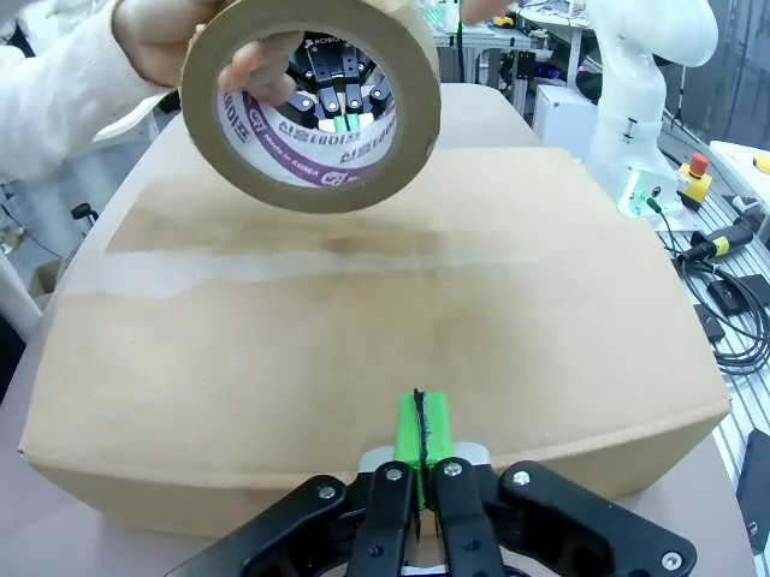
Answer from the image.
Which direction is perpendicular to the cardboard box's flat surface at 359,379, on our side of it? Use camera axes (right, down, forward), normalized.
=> [0.03, -0.71, -0.71]
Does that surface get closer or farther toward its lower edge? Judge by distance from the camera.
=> Closer.
